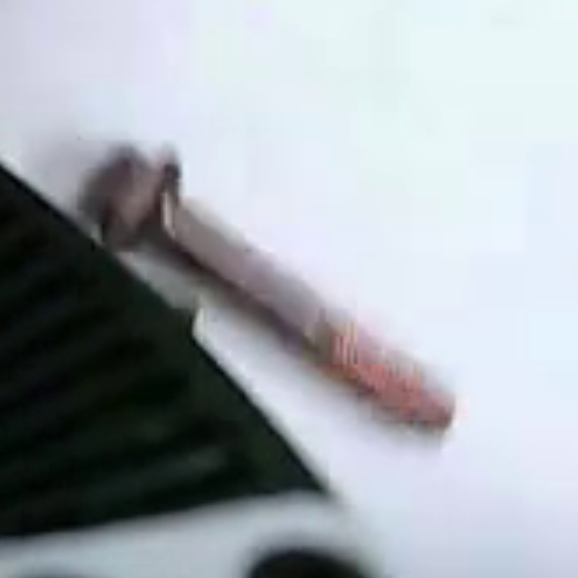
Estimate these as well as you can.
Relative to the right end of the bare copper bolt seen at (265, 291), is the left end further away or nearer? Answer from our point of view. nearer
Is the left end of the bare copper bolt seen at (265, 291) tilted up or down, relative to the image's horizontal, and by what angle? 36 degrees up
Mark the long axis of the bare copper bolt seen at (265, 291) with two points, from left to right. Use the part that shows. (98, 170) and (448, 425)
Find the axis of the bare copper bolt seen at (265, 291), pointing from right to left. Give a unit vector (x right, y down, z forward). (-0.75, -0.54, -0.38)
